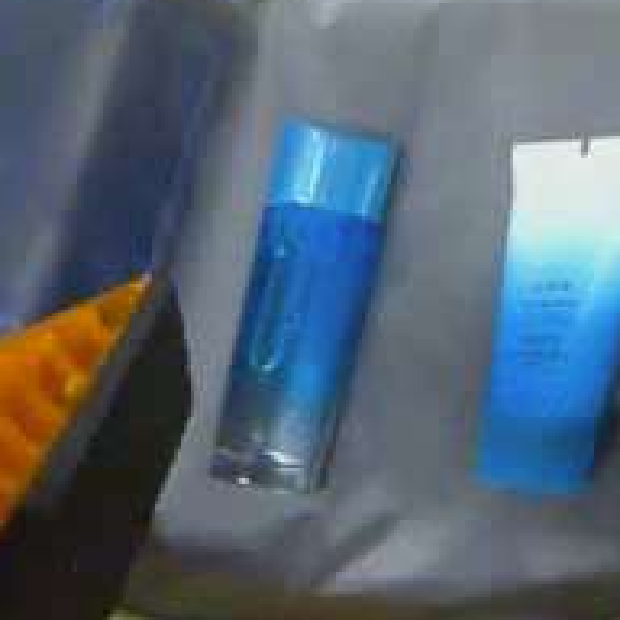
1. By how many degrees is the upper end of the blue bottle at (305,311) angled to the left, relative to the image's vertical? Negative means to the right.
-13
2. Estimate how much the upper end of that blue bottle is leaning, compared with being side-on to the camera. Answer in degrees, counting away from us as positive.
-1
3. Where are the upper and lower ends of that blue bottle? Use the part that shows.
(347,129) and (263,491)
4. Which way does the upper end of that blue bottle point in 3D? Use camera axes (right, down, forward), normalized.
[0.20, -0.98, -0.01]
